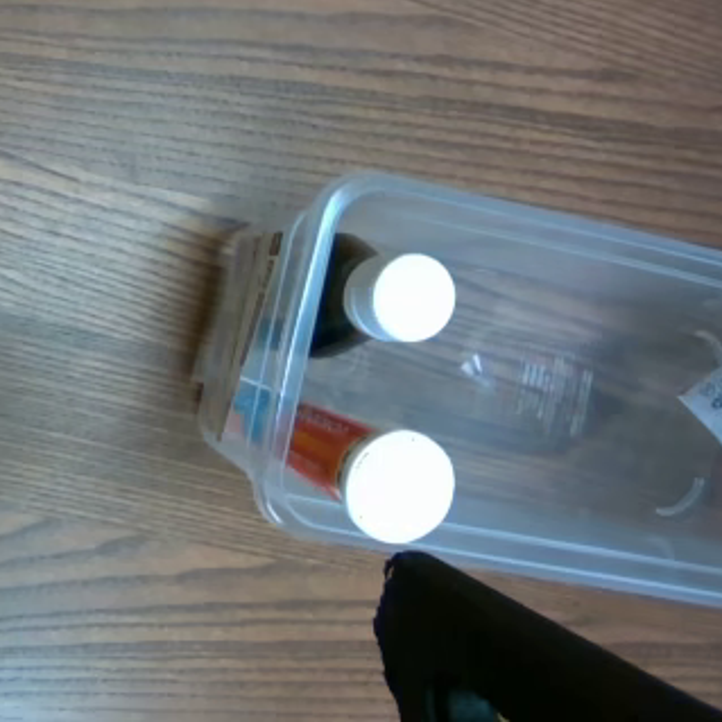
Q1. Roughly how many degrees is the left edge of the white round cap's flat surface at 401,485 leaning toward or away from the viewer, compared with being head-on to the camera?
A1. 35 deg toward.

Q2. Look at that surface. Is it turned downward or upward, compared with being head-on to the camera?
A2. Down.

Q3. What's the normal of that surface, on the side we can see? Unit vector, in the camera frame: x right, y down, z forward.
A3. (0.53, 0.10, -0.84)

